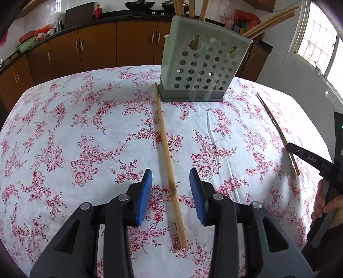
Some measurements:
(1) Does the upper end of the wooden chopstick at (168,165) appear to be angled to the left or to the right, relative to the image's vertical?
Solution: Left
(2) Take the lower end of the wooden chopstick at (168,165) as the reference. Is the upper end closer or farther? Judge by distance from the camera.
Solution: Farther
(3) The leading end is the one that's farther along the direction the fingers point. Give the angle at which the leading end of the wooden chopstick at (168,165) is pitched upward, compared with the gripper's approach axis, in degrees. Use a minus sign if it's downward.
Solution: 40
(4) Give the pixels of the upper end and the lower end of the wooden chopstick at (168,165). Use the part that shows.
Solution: (155,82) and (184,247)
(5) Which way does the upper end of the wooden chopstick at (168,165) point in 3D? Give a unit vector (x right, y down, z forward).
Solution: [-0.17, -0.81, 0.57]
